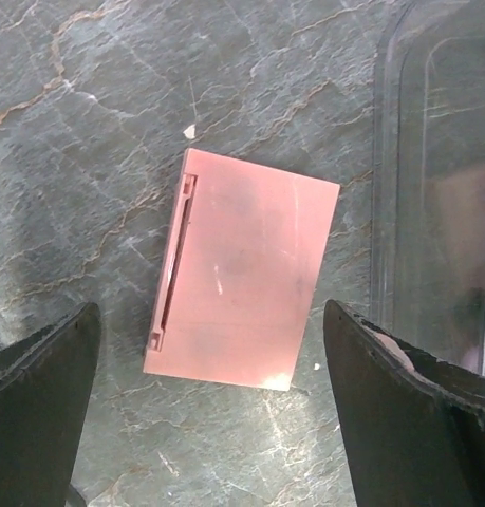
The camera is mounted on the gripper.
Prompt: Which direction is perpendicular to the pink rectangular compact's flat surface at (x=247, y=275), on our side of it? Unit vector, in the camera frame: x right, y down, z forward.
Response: x=0.25, y=0.17, z=-0.95

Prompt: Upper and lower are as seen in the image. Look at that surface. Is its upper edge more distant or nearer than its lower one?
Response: nearer

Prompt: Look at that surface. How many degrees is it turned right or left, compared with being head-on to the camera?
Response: right by 15°

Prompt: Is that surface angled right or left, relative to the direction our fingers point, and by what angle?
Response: right by 14°

